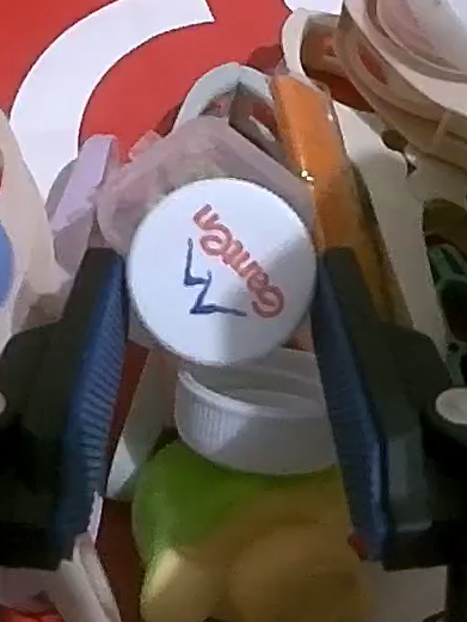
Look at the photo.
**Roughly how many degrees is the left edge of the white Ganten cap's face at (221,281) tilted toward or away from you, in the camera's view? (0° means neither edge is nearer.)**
4 degrees toward

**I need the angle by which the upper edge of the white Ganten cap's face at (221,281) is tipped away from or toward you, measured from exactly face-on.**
11 degrees away

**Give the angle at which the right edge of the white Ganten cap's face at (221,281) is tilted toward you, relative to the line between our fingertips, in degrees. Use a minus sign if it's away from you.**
-3

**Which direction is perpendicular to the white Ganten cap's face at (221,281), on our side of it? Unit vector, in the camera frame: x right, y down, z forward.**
[0.08, -0.14, -0.99]

